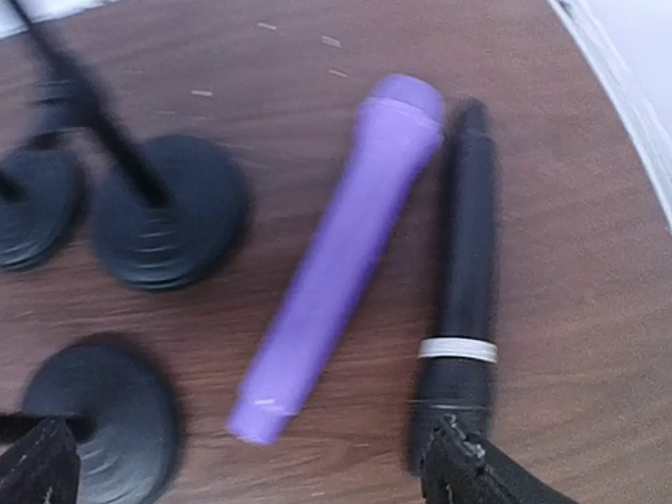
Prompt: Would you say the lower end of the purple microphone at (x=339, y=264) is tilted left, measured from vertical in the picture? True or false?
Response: True

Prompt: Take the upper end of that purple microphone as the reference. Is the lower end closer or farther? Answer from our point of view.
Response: Closer

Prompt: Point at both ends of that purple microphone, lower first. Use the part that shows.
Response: (x=244, y=440) and (x=422, y=82)

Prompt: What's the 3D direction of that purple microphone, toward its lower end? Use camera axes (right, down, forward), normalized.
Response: x=-0.43, y=0.87, z=-0.26

